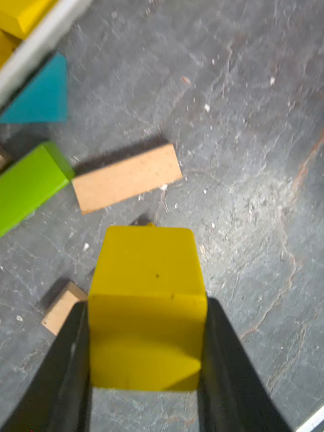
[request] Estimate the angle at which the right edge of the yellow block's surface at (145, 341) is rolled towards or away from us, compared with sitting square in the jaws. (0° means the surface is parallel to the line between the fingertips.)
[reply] 1 deg away from us.
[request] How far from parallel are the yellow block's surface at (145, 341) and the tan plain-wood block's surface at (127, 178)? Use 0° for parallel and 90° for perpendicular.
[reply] 11 deg.
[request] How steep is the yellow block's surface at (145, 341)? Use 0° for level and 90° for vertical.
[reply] 9 deg.
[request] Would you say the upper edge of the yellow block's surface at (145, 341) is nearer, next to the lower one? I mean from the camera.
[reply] Yes.
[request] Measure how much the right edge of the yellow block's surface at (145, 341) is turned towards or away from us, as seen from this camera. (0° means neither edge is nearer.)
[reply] 2 deg away from us.
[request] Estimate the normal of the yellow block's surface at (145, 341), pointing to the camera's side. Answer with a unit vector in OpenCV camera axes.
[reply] [0.07, 0.43, -0.90]
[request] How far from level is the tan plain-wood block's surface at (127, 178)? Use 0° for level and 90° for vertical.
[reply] 2 deg.
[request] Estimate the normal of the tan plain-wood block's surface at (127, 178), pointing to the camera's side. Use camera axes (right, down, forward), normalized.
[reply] [0.10, 0.24, -0.96]
